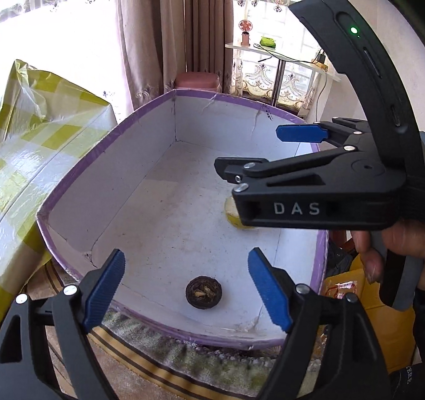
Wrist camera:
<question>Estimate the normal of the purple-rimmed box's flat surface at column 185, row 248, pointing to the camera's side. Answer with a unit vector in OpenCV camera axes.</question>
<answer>x=0.09, y=-0.61, z=-0.79</answer>
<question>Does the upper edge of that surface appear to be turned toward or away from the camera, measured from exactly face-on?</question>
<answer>Away</answer>
